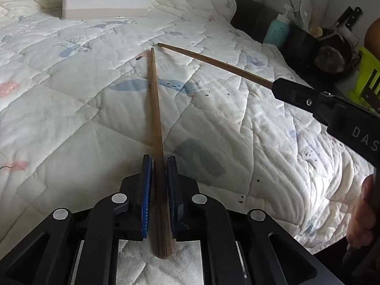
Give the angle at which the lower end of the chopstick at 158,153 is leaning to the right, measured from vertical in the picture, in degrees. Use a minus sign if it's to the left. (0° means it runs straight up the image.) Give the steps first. Ends: lower 165,258; upper 151,47
Result: 4
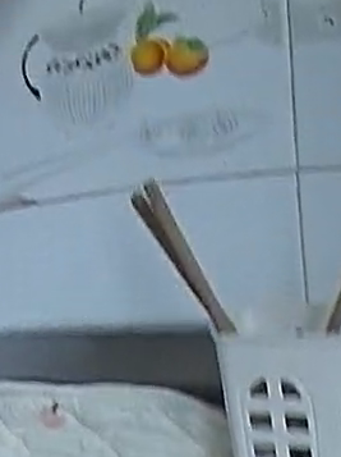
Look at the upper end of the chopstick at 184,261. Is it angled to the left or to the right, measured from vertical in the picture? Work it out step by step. Ends: upper 139,186; lower 230,335
Result: Left
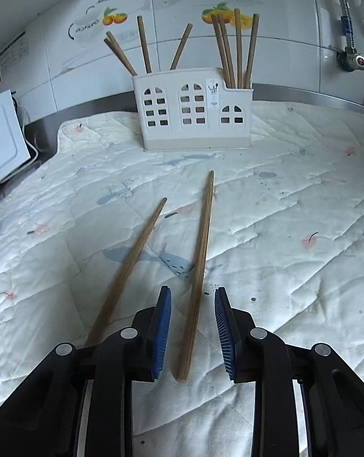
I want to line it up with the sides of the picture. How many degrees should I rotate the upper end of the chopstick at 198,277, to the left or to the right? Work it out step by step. Ends: upper 211,170; lower 182,382
Result: Turn it 8 degrees left
